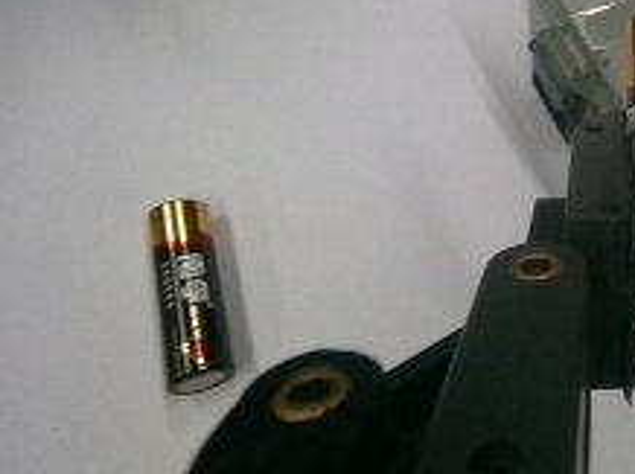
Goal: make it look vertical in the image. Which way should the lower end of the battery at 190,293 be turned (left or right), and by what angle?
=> Turn it 9° left
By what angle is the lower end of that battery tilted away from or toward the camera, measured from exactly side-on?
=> 23° toward the camera
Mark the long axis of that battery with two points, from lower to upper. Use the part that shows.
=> 205,389 and 175,200
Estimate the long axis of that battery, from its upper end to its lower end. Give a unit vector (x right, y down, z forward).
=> (0.24, 0.88, -0.41)
